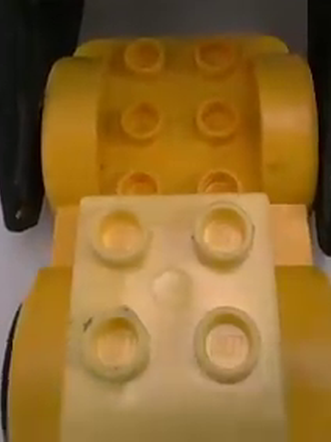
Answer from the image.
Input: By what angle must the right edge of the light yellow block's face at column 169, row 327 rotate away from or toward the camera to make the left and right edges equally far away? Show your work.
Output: Normal (right, down, forward): x=-0.07, y=-0.25, z=-0.96
Result: Turn it away from the camera by 4°.
